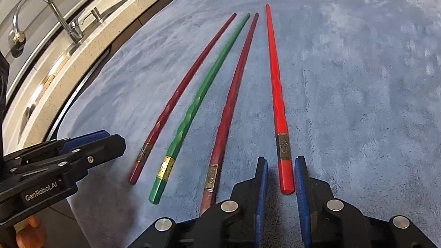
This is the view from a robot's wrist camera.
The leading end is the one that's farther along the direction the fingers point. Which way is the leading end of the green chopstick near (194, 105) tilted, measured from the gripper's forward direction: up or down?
Up
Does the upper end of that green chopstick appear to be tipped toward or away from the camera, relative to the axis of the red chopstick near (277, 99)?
Toward
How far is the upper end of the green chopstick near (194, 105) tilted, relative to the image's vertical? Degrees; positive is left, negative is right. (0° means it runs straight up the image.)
-27
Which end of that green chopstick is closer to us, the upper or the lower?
Lower
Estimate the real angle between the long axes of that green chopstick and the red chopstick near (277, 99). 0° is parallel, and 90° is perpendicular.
19 deg
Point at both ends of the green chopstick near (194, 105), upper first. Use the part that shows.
(249, 13) and (152, 203)
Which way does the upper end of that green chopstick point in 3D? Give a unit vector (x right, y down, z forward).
[0.36, -0.84, 0.41]
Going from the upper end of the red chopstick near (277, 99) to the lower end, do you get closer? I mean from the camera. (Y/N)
Y
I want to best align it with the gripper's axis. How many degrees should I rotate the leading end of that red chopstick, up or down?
Turn it down by 38 deg
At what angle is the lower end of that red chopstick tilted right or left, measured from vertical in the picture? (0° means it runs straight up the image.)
Right by 6 deg
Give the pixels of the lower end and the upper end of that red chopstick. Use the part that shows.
(288, 194) and (267, 4)
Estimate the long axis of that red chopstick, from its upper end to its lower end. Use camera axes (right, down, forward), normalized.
[-0.07, 0.83, -0.56]
